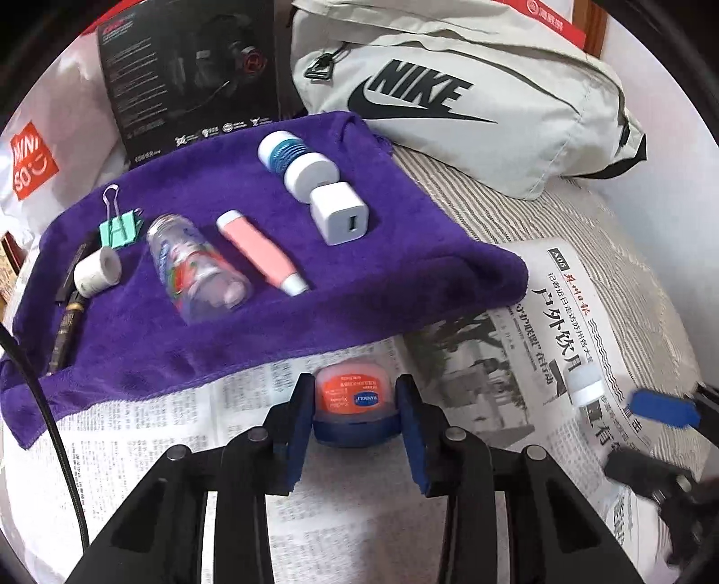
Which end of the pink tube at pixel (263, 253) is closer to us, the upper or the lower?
lower
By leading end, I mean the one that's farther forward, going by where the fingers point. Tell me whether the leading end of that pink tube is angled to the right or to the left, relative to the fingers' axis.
left
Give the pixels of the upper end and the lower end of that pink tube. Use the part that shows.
(223, 213) and (303, 294)
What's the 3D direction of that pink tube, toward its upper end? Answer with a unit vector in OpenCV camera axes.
(-0.71, -0.62, 0.33)
